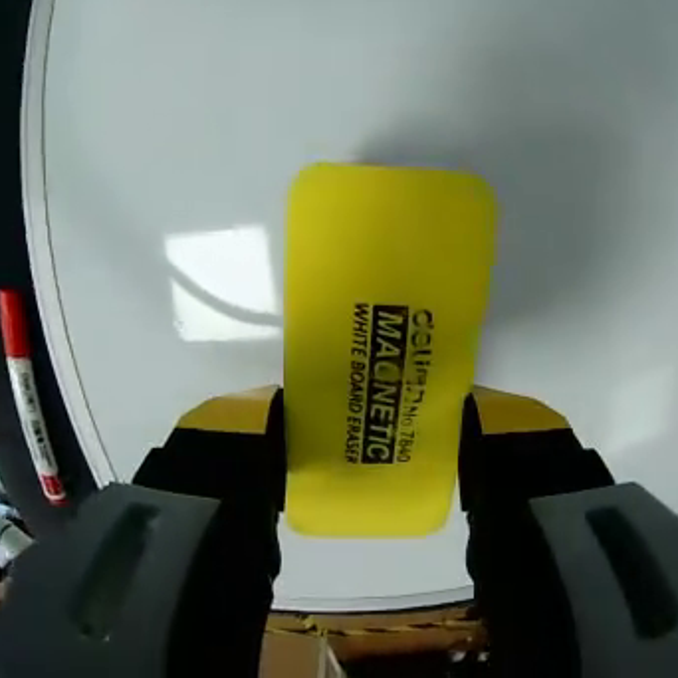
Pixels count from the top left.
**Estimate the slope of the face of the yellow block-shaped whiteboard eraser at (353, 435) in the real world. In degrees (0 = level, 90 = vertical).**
2°

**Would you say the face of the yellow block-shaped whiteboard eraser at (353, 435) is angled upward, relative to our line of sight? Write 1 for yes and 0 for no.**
0

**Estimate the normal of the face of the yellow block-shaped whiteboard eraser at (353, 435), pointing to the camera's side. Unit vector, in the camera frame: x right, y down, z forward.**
(-0.02, 0.35, -0.93)

